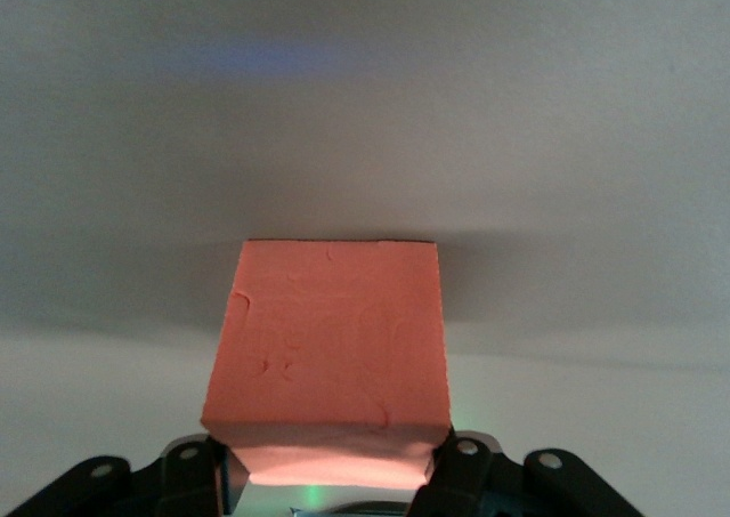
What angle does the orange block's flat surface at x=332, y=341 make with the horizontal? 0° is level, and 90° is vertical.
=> 84°.
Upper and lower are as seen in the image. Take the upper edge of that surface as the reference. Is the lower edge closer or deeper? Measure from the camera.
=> Closer.
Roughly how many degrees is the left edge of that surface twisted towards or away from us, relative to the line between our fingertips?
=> 0°.
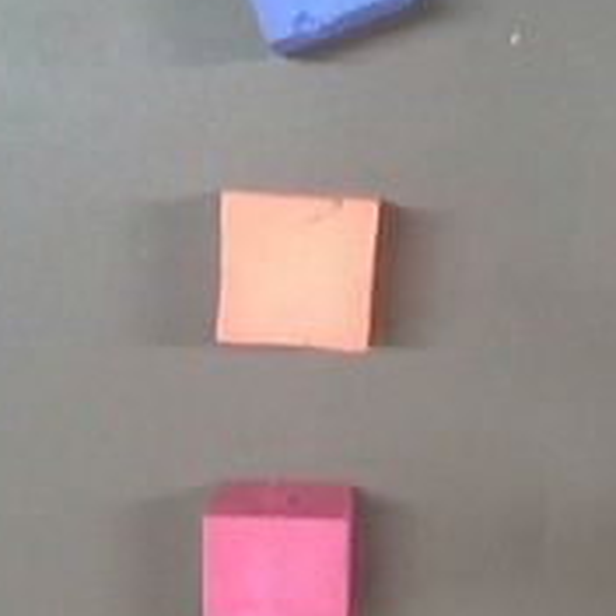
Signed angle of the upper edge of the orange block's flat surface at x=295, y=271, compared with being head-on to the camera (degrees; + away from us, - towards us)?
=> -7
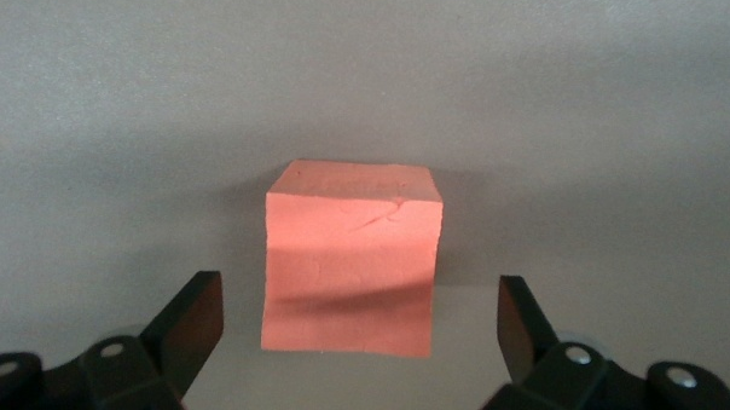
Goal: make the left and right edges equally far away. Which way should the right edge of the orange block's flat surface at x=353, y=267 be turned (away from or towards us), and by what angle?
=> Turn it away from us by 3°.
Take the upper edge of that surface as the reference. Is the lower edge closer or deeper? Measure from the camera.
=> Deeper.
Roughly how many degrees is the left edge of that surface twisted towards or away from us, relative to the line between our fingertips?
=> Towards by 1°.
